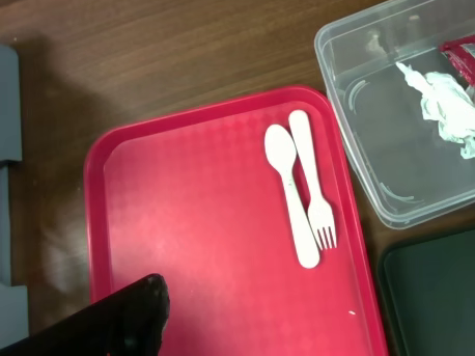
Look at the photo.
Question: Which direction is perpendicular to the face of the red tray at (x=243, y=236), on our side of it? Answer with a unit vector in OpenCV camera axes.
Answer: [-0.35, -0.17, -0.92]

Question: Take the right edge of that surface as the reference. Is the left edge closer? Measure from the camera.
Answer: no

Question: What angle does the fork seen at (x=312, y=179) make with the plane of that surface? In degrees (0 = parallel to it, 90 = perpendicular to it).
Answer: 0°

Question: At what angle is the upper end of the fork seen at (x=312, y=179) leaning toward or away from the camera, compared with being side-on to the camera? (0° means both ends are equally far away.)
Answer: away by 12°

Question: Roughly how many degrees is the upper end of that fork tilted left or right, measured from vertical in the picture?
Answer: left by 13°

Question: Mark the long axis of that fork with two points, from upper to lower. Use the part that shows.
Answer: (x=296, y=110) and (x=328, y=248)

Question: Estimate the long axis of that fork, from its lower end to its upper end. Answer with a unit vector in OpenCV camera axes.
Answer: [-0.17, -0.95, 0.24]

